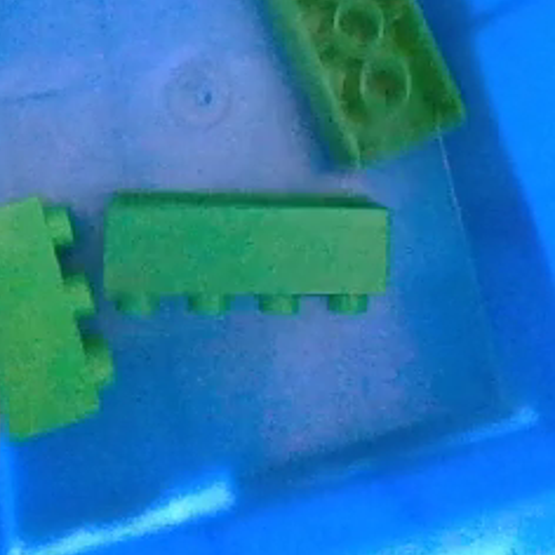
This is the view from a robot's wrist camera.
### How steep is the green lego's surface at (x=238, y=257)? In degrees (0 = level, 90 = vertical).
14 degrees

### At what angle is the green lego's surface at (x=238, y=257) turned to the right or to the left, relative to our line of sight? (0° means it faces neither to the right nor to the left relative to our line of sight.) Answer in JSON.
{"direction": "none", "degrees": 0}

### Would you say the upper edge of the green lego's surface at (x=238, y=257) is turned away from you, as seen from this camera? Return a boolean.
false

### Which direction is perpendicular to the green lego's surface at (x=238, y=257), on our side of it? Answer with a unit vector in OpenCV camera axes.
x=0.04, y=0.23, z=-0.97

